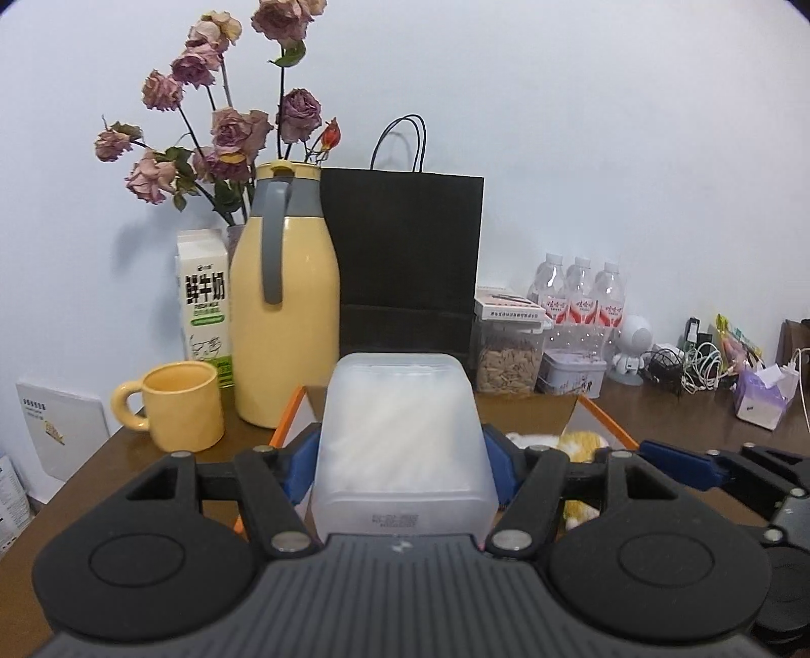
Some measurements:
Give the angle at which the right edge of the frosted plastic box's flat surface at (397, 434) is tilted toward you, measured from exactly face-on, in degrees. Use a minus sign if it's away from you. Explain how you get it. Normal (right, down, forward): [0.03, -0.82, -0.58]
Result: -1
